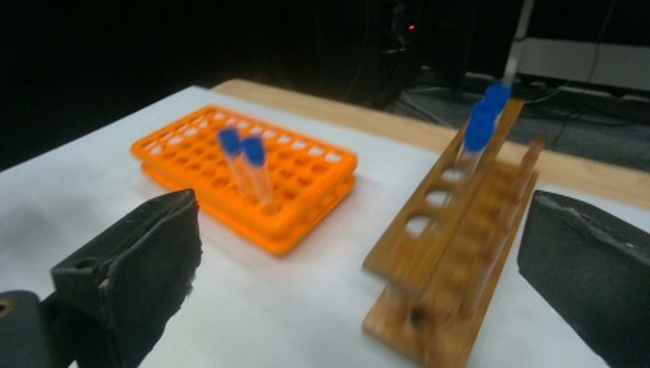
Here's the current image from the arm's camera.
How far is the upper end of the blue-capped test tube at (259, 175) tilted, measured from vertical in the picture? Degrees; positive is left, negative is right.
14

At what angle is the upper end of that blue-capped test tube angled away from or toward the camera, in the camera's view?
41° toward the camera

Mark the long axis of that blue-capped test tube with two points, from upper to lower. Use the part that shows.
(250, 137) and (268, 213)

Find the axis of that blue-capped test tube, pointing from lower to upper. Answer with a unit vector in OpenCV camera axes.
(-0.05, -0.73, -0.68)

